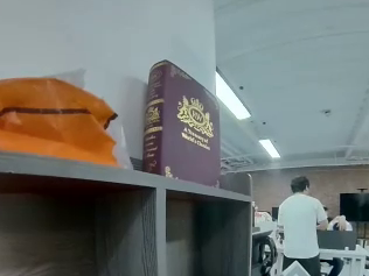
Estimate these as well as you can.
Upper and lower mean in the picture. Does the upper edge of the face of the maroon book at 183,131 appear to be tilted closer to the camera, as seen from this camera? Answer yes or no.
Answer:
No.
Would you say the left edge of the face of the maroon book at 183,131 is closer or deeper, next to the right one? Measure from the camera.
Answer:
Closer.
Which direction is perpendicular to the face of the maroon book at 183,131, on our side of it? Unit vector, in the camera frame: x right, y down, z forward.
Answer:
x=0.72, y=-0.27, z=-0.64
